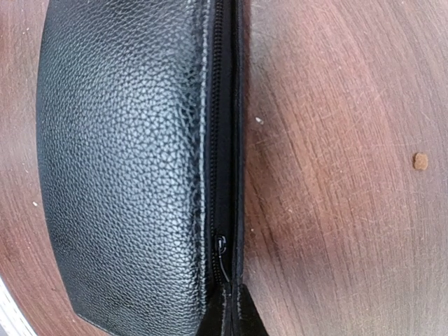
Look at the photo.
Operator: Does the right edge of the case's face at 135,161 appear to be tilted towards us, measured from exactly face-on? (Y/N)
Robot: Y
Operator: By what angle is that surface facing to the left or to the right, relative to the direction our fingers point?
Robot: 13° to the left
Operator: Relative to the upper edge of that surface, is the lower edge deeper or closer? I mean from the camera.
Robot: deeper
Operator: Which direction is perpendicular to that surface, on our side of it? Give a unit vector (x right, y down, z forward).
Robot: [-0.25, 0.15, -0.96]
